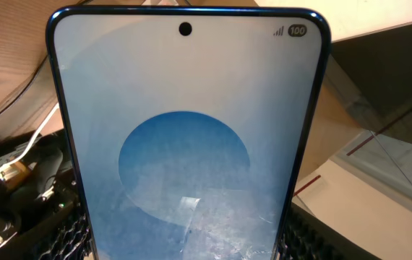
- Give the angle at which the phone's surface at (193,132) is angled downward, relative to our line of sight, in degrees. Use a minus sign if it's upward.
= 22
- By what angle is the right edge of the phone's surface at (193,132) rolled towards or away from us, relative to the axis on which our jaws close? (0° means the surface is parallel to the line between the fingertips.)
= 1 degree towards us.
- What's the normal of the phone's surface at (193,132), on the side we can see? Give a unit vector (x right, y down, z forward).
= x=0.06, y=0.36, z=-0.93
